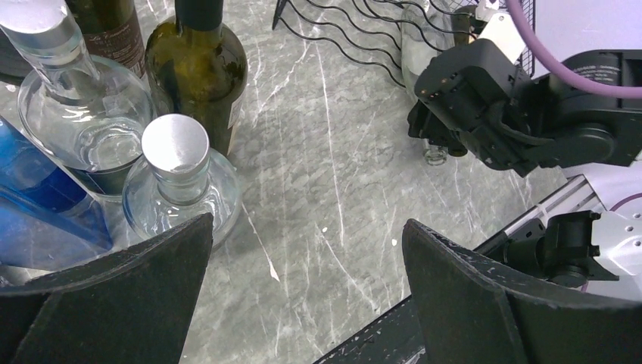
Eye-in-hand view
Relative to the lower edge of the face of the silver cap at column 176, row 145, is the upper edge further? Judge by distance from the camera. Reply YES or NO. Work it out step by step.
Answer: Normal (right, down, forward): (0.34, -0.25, -0.91)
Result: YES
